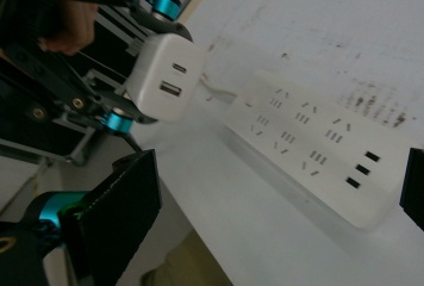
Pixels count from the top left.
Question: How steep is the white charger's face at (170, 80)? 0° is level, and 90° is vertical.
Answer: 72 deg.

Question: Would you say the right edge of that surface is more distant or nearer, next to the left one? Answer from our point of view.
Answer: More distant.

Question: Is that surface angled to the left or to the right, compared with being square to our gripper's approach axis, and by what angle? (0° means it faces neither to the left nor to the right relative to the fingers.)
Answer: 27 deg right.

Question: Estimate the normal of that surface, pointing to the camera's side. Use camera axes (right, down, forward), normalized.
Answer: [0.33, 0.25, -0.91]

